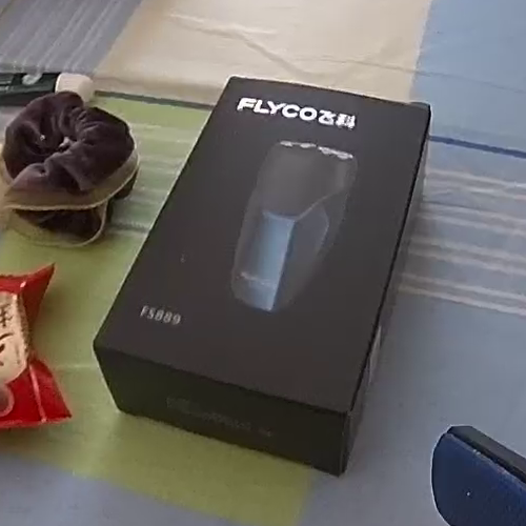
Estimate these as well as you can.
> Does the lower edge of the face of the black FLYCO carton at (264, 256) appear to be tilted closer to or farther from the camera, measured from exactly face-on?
closer
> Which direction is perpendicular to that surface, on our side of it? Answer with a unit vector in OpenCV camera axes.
x=-0.06, y=-0.59, z=-0.81
